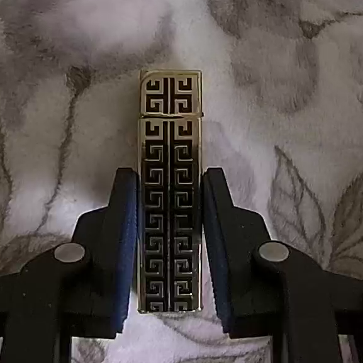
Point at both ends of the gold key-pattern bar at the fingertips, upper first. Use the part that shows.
169,70 and 168,311
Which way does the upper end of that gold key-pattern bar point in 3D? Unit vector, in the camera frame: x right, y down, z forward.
x=0.00, y=-0.99, z=-0.14
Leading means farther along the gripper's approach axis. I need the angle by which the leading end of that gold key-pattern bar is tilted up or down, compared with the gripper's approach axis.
Up by 68°
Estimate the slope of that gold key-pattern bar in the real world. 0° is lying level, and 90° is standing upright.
6°
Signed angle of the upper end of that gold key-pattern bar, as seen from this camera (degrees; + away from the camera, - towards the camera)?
-11
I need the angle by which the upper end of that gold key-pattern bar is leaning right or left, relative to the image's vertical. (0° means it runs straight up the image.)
0°
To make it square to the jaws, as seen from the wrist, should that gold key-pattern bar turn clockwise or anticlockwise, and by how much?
0°
